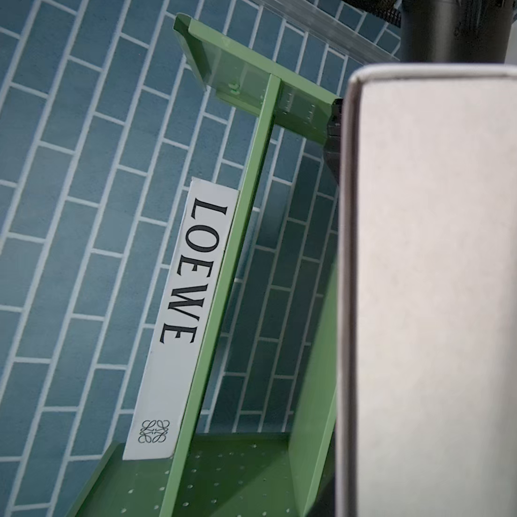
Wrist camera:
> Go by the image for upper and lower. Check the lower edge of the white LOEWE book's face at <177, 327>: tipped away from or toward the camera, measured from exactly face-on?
Away from the camera
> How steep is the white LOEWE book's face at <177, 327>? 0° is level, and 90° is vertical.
89°
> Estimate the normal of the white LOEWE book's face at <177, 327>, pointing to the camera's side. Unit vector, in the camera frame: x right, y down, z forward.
x=0.01, y=0.13, z=-0.99
